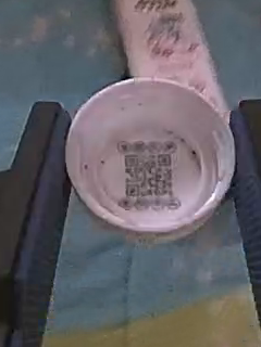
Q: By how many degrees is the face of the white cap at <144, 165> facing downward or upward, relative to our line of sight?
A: up by 17°
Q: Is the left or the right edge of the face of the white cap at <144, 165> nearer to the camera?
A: left
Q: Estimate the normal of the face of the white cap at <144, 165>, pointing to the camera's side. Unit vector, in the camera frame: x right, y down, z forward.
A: x=0.19, y=-0.28, z=-0.94
